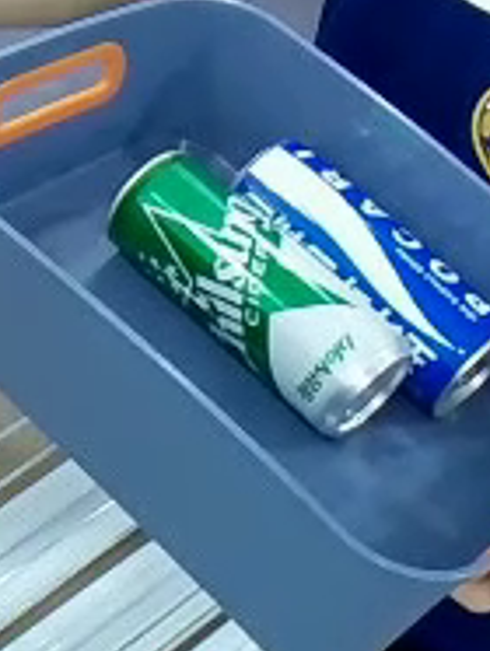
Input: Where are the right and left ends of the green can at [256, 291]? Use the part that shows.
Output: [380, 406] and [129, 180]
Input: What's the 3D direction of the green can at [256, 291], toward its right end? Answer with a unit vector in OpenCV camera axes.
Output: x=0.70, y=0.65, z=-0.30
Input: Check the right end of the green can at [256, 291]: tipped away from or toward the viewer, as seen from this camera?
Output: toward
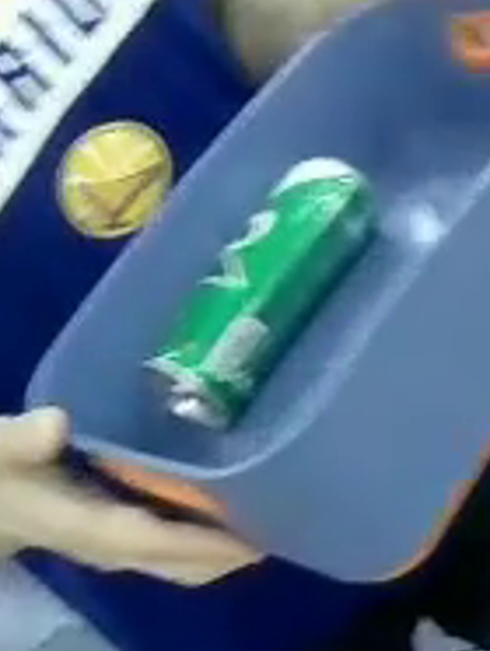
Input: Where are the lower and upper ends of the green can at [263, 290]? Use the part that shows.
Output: [174, 414] and [358, 170]
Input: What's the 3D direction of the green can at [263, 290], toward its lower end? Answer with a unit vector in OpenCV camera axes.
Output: x=-0.56, y=0.78, z=-0.29
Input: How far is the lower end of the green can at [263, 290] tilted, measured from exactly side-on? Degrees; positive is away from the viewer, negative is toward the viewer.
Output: -19
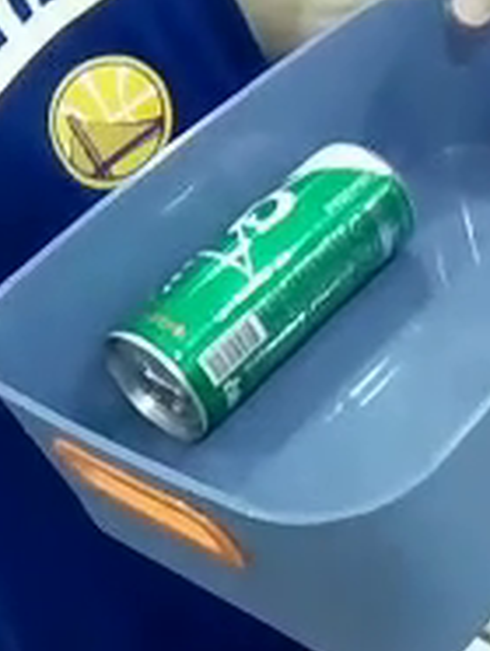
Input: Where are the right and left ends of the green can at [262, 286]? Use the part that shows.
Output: [393, 170] and [133, 406]
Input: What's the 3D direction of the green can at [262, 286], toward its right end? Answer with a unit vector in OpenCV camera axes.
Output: x=0.66, y=-0.63, z=0.41
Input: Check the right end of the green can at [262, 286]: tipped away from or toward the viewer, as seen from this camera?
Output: away
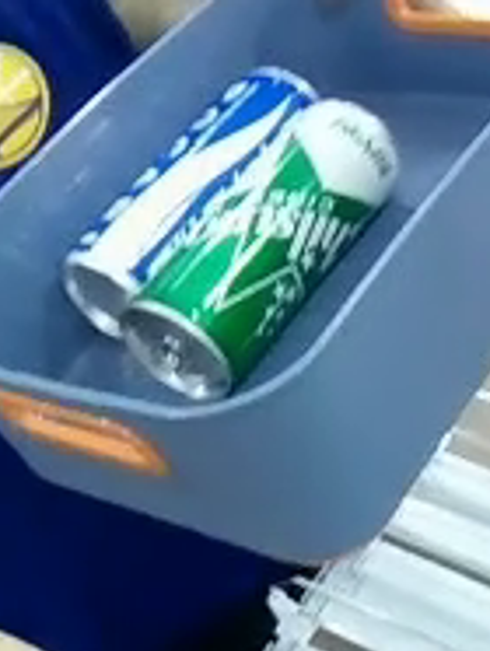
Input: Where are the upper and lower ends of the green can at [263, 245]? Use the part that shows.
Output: [373, 114] and [159, 379]
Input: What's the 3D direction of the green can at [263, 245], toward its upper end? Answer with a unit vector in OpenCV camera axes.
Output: x=0.55, y=-0.74, z=0.37
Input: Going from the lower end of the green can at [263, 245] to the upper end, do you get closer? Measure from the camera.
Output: no
